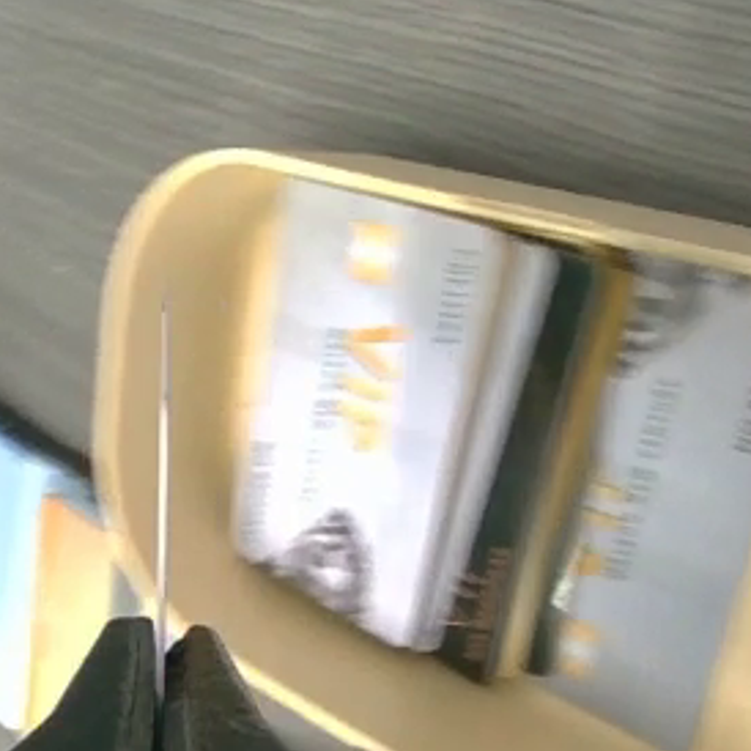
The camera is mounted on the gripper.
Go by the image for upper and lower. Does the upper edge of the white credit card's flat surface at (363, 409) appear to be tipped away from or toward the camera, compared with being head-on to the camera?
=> Toward
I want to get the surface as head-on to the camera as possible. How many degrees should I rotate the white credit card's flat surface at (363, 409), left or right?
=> Turn it 39 degrees right
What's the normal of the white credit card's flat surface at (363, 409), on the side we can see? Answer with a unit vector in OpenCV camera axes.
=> (-0.61, 0.10, -0.78)
